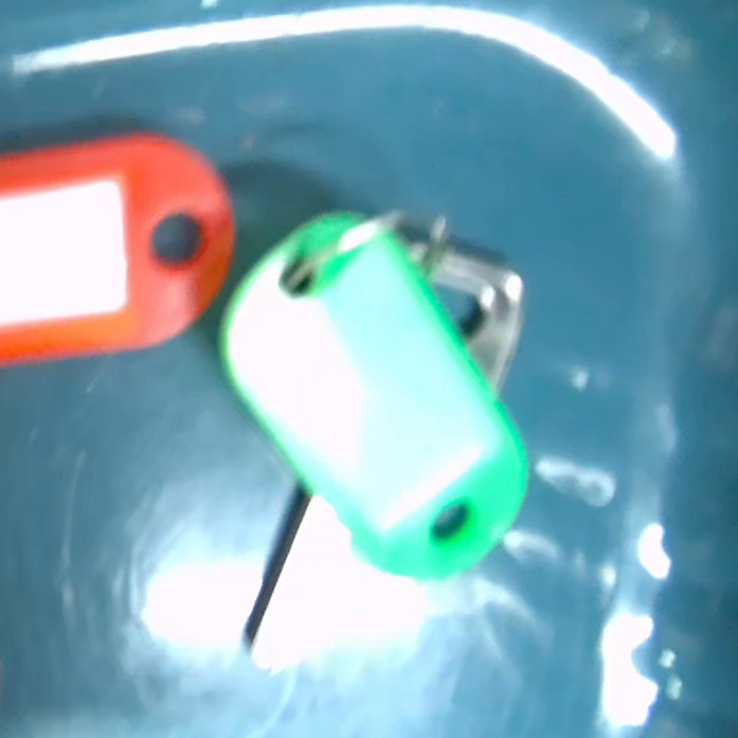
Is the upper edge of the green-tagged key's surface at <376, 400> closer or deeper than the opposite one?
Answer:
closer
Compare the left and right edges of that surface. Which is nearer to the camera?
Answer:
left
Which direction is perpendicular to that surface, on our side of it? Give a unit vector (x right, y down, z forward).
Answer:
(0.43, 0.34, -0.84)
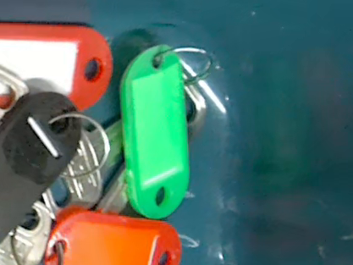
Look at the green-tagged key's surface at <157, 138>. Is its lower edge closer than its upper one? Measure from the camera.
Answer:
nope
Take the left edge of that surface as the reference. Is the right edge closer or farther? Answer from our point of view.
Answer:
farther
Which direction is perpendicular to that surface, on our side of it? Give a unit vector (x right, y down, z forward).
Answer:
(0.69, 0.18, -0.70)
